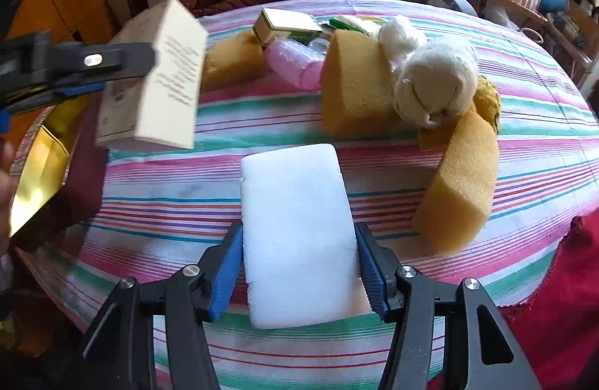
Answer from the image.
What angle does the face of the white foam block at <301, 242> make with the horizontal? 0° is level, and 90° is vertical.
4°.

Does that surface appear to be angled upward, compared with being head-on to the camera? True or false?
True.

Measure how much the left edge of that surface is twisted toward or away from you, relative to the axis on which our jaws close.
Away from me by 2°.

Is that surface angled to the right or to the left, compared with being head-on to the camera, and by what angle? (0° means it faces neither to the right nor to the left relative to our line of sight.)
To the left by 1°.

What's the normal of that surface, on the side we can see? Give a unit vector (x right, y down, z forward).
[-0.03, -0.39, -0.92]

